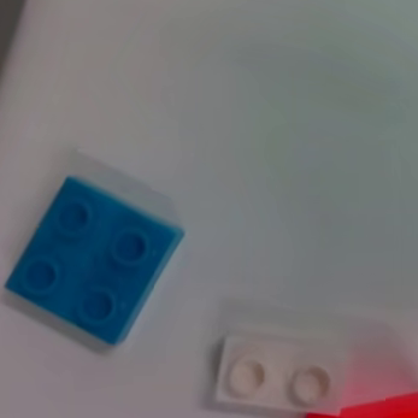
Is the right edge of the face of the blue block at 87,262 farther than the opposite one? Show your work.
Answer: Normal (right, down, forward): x=-0.18, y=-0.02, z=-0.98
Result: no
